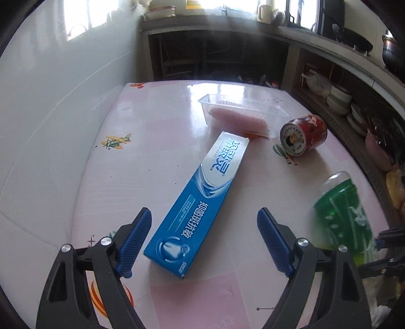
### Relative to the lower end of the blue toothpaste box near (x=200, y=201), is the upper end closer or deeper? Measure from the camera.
Deeper.

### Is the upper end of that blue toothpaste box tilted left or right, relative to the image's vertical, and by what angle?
Right by 29 degrees.

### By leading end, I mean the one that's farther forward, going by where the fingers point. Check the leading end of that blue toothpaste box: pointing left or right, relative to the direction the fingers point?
Right.

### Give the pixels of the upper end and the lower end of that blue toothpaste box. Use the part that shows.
(x=236, y=133) and (x=162, y=268)

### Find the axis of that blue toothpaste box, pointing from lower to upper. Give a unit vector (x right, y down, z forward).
[0.43, -0.69, 0.58]

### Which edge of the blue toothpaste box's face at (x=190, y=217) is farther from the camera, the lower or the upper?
Upper.

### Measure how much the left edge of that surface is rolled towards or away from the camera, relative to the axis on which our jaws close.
0 degrees.

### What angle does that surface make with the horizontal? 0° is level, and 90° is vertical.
1 degree.

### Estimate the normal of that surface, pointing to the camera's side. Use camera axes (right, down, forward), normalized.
[0.02, -0.64, -0.77]

